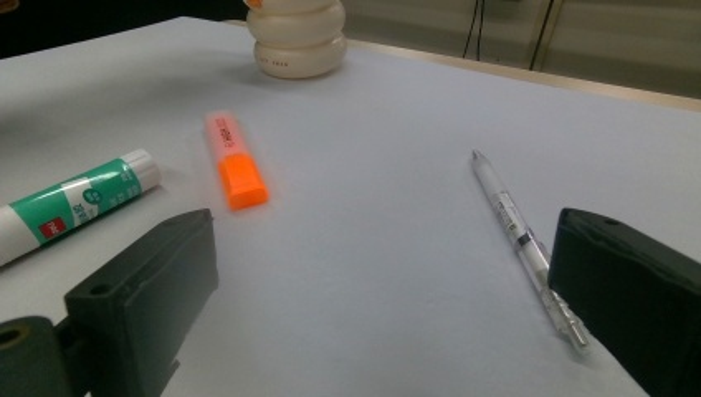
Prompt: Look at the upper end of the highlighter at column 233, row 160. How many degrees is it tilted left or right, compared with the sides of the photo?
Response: Left by 20°

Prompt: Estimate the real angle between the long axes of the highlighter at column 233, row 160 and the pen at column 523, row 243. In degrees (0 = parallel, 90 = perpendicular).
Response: 23°

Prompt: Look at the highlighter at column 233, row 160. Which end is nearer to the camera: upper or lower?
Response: The lower end

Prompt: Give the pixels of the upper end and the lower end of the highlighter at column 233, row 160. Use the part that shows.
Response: column 216, row 111 and column 250, row 207

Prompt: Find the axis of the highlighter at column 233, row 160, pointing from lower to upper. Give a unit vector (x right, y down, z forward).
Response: (-0.41, -0.58, 0.70)

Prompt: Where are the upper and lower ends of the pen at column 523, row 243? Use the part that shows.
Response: column 475, row 150 and column 581, row 353

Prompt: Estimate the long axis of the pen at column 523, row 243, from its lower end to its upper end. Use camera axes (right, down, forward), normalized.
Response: (-0.02, -0.64, 0.77)

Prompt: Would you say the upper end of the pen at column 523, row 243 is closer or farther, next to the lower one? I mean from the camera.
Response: Farther

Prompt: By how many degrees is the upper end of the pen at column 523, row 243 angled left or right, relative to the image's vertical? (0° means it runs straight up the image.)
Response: Left by 28°

